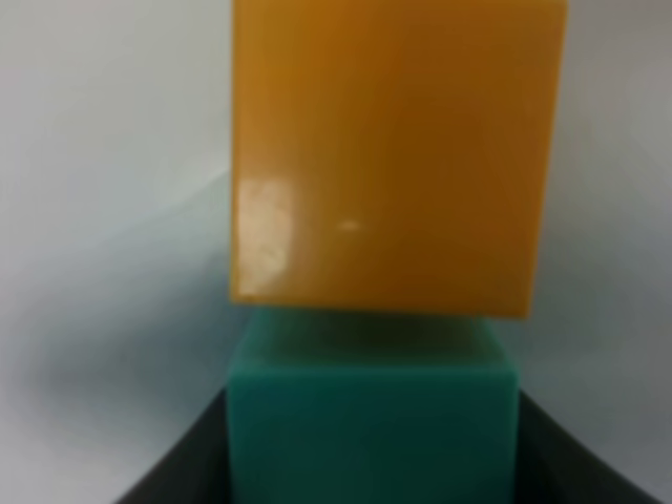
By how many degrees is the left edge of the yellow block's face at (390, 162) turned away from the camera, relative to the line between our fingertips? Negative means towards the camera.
3
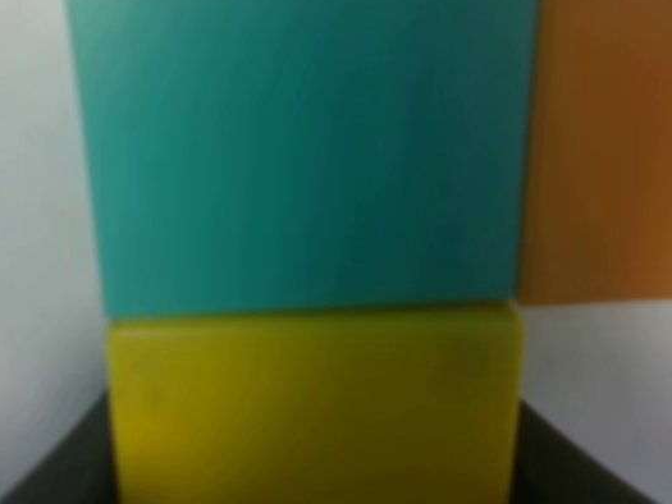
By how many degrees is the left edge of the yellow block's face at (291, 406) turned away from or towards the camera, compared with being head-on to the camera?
towards the camera by 5°
